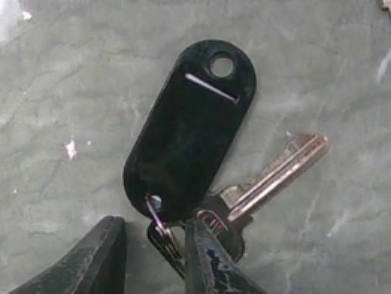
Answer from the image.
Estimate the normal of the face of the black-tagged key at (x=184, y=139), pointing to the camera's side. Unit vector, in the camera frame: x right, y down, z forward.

(0.03, 0.02, -1.00)

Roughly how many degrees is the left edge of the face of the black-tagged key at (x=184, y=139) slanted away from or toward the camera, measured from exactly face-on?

Toward by 1°.

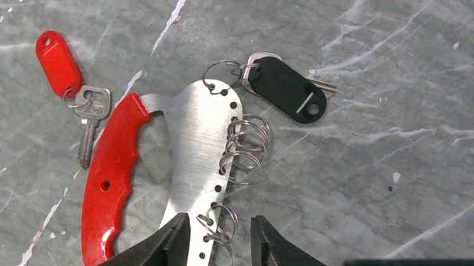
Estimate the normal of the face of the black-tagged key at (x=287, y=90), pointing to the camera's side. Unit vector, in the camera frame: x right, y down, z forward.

(-0.18, -0.15, -0.97)

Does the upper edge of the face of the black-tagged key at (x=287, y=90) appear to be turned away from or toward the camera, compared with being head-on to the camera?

Away.

